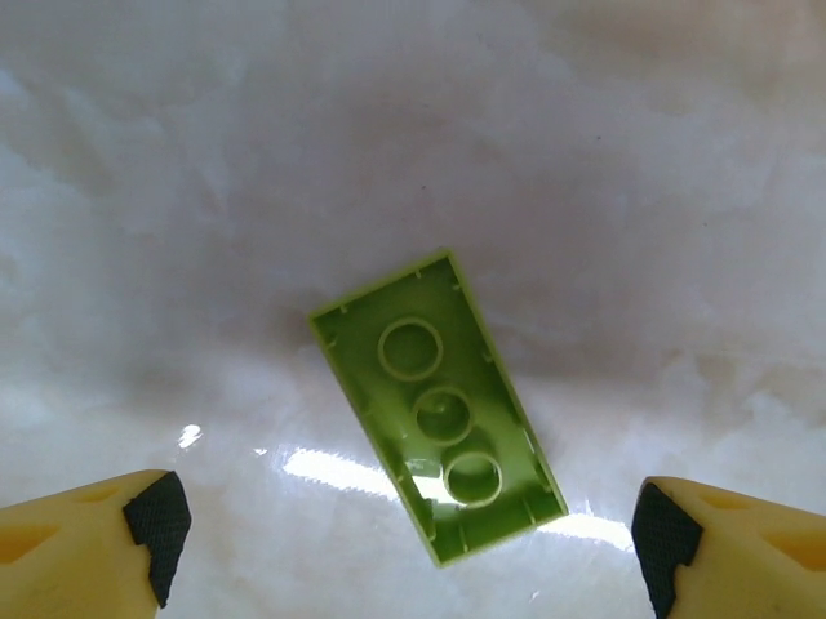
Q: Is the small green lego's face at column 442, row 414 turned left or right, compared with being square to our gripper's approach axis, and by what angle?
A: 0°
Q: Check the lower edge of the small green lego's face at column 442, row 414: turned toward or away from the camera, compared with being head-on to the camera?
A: Away from the camera
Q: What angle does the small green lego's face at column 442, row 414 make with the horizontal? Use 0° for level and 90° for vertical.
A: 2°
